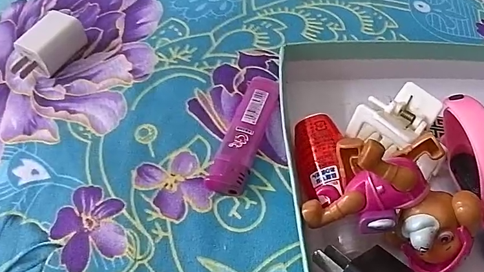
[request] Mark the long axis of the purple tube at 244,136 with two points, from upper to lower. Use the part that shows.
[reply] 270,79 and 219,194
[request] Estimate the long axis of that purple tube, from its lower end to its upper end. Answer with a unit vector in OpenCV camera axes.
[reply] (0.33, -0.75, 0.57)
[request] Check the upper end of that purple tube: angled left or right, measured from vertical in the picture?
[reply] right
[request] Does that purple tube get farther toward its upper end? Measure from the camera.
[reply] yes
